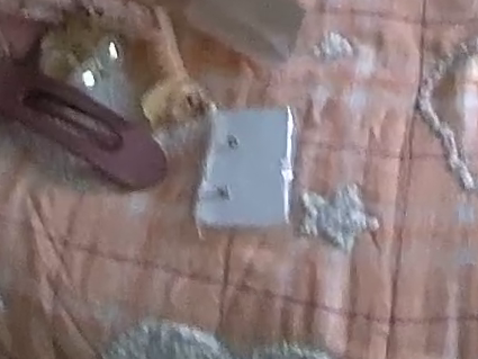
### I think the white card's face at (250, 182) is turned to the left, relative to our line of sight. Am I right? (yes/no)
yes

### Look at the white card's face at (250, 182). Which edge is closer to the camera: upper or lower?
lower

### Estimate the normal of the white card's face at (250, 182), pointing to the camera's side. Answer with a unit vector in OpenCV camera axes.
x=-0.26, y=-0.27, z=-0.93

